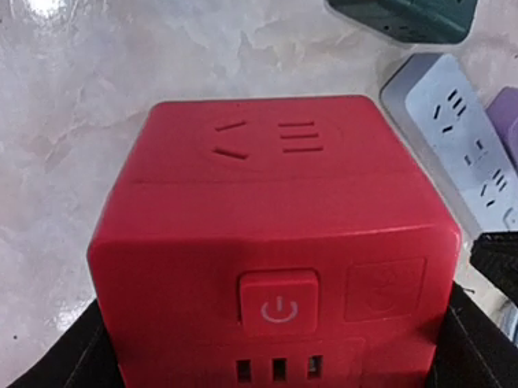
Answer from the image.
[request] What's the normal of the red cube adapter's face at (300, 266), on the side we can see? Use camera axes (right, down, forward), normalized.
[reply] [0.04, 0.49, -0.87]
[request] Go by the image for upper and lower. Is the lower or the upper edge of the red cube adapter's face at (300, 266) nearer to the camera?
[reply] Upper
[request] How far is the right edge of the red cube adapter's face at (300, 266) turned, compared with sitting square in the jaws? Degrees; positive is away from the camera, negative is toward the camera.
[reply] 3
